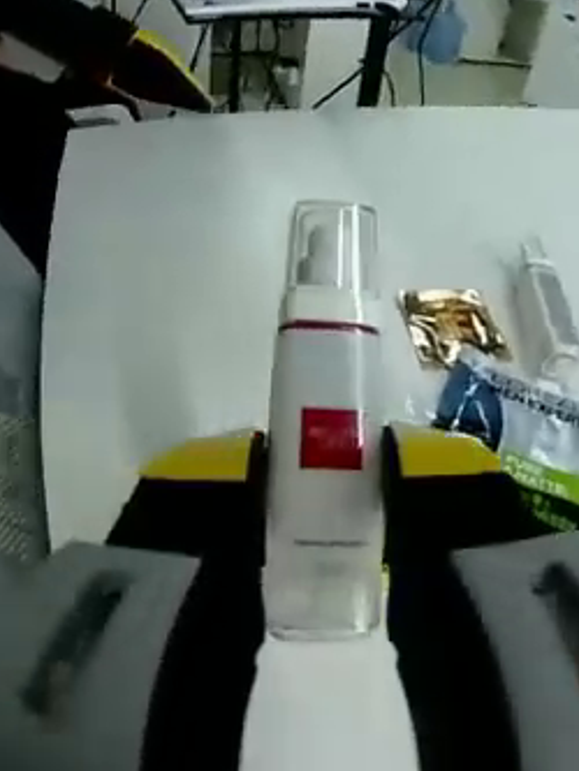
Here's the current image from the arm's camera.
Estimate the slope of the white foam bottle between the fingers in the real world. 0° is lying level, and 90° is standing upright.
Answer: 20 degrees
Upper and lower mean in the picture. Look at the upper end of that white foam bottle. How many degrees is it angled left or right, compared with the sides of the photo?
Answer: 1 degree right
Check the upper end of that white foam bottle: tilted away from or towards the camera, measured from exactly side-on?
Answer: away
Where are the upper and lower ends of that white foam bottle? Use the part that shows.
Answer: [329, 200] and [323, 641]
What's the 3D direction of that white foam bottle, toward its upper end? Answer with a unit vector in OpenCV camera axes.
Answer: x=0.05, y=-0.97, z=0.25
